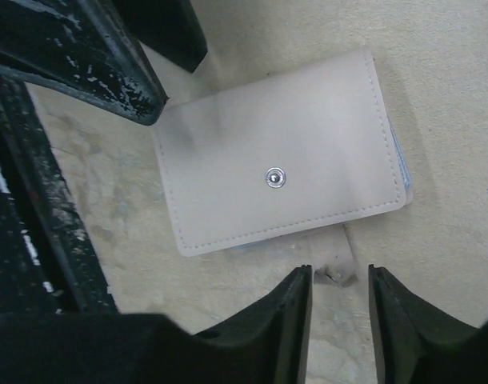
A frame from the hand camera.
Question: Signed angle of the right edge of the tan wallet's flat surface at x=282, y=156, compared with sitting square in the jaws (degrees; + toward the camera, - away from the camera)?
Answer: 6

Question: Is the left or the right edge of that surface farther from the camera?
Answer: left

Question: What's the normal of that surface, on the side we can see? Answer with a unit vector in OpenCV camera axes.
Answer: (-0.37, 0.11, -0.92)

